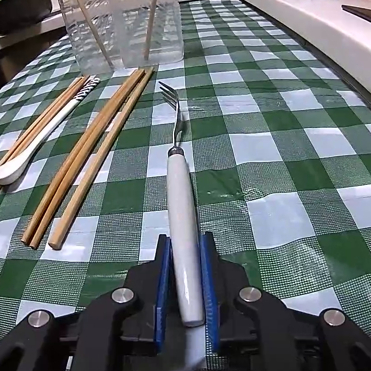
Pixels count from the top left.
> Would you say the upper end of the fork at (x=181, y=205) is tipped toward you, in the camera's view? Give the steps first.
Ends: upper (x=174, y=82); lower (x=189, y=327)
Axis, lower to upper (right, down, forward): x=-0.05, y=-0.66, z=0.75
Result: No
